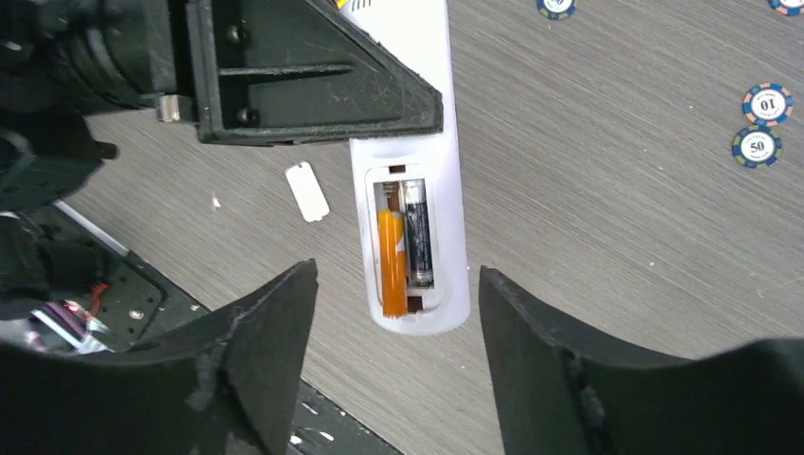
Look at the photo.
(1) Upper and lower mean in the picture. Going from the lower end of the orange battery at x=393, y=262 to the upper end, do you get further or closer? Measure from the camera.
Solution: Closer
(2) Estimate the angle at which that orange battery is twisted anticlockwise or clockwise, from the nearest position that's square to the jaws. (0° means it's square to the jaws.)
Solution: Anticlockwise by 2°
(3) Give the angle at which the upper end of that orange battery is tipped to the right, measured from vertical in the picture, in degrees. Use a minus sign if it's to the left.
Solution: -2
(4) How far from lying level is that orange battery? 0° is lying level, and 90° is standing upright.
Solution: 10°
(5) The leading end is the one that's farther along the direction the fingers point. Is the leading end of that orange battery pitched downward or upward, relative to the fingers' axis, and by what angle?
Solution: Upward by 48°
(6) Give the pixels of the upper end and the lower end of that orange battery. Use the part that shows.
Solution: x=391, y=209 and x=394, y=317
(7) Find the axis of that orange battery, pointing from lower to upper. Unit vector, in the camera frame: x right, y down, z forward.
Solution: (-0.03, -0.99, -0.14)
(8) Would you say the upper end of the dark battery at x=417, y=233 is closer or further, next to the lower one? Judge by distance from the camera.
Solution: Closer
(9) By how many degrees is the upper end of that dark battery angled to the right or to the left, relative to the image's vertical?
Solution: To the left by 6°
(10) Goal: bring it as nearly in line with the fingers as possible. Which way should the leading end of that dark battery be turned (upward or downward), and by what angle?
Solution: Turn it downward by 51°
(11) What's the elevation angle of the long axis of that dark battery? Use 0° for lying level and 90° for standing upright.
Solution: 14°
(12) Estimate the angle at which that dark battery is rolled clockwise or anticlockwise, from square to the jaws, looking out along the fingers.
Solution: Anticlockwise by 9°
